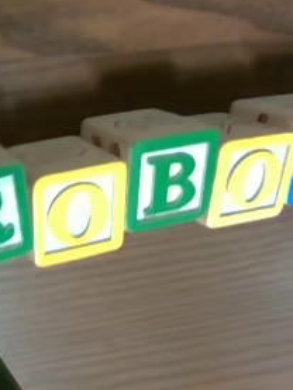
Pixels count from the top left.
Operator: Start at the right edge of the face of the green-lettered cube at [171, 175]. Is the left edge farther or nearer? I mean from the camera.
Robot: Nearer
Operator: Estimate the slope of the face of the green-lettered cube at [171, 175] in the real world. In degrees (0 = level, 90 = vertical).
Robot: 1 degree
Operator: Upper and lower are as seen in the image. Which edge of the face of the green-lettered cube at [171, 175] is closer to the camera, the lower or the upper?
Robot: Upper
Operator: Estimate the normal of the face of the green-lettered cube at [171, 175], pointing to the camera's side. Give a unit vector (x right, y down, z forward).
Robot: x=0.56, y=0.37, z=-0.74
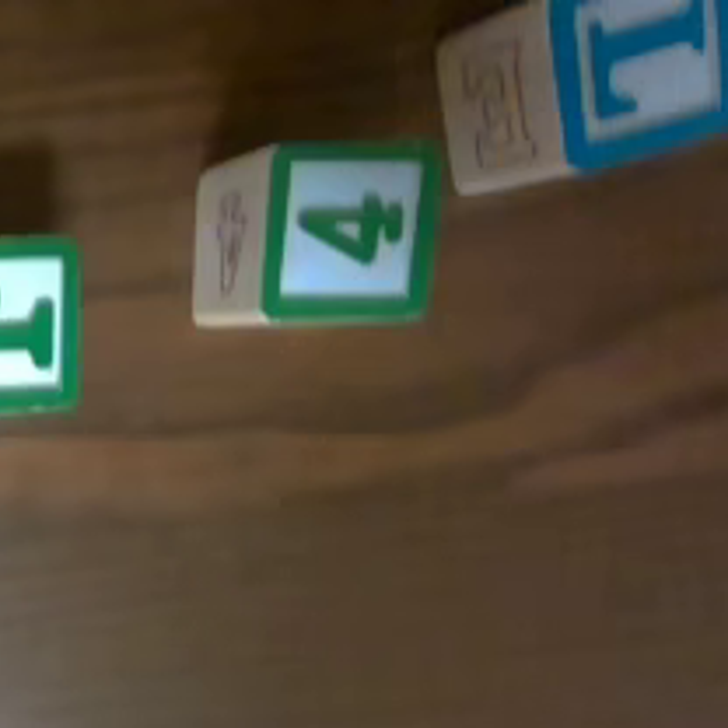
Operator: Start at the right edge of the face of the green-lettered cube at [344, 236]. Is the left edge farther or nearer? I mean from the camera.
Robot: Nearer
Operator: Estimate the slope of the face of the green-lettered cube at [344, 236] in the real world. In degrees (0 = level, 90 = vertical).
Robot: 2 degrees
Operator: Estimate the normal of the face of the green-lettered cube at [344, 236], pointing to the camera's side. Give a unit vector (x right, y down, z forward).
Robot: x=0.48, y=0.01, z=-0.88
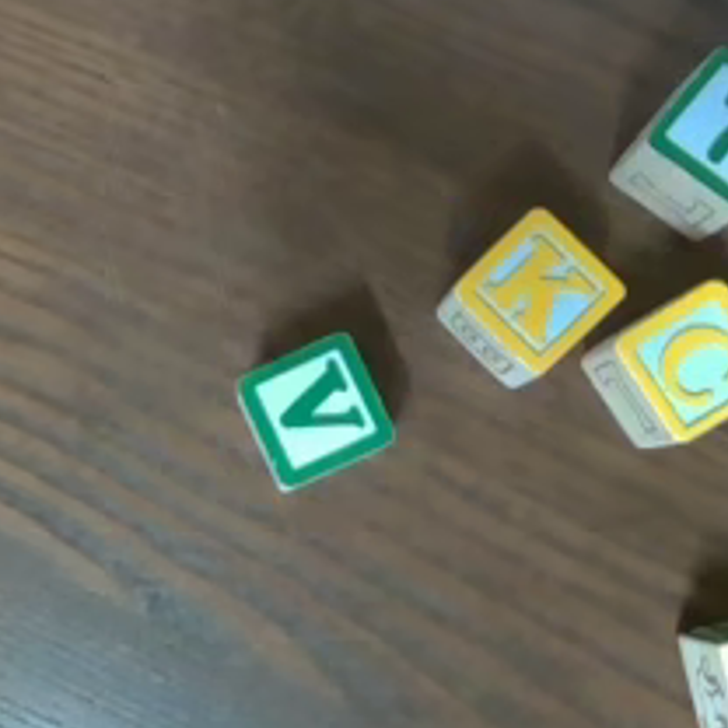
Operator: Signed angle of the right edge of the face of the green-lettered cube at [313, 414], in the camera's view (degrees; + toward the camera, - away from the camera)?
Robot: -2
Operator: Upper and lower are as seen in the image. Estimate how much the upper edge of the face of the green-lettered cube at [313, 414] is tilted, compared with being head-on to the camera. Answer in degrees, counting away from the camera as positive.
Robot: 4
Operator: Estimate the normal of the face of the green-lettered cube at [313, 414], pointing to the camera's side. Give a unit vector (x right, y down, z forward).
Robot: x=0.08, y=-0.12, z=-0.99
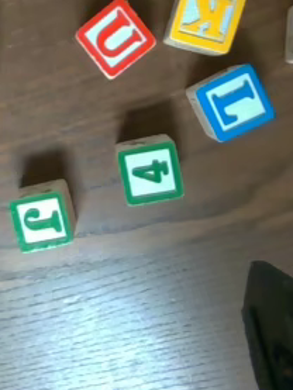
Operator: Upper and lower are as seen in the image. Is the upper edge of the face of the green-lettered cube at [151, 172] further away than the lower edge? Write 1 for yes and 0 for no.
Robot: 0
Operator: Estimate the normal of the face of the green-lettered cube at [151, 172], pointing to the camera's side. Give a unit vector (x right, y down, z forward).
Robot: x=0.06, y=0.23, z=-0.97
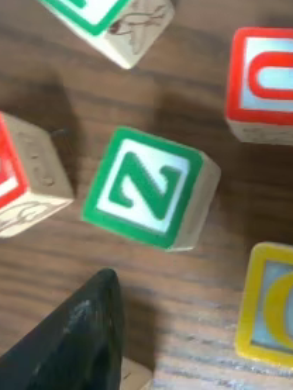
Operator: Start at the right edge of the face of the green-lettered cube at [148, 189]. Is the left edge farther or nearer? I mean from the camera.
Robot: Farther
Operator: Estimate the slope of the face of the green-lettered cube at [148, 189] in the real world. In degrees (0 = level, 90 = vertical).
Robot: 0 degrees
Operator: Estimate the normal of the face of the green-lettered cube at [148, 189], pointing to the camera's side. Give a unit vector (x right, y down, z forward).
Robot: x=-0.31, y=-0.10, z=-0.95
